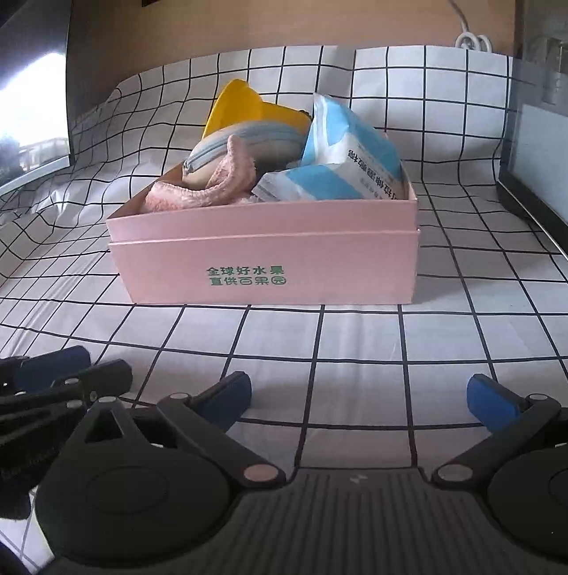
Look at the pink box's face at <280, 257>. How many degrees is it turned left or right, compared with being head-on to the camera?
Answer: 12° left
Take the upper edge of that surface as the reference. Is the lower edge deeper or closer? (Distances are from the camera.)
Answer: deeper
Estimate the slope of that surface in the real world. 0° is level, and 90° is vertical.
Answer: 88°
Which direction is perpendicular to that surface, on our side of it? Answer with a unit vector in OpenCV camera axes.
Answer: x=-0.16, y=0.59, z=-0.80
